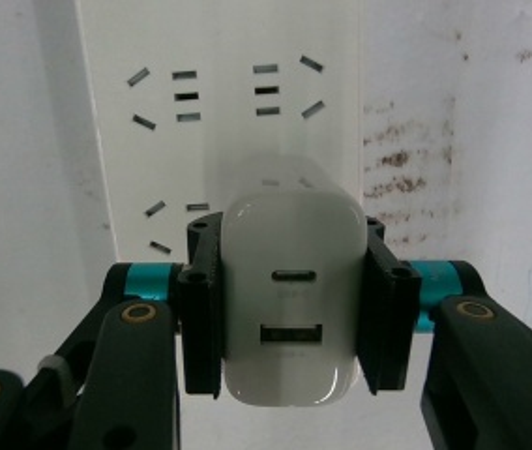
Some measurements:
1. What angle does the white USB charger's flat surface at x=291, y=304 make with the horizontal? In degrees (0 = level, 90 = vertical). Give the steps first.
Normal (right, down, forward): x=0.06, y=0.26, z=-0.96
Up: x=0.07, y=0.26, z=-0.96
Result: 1 degree
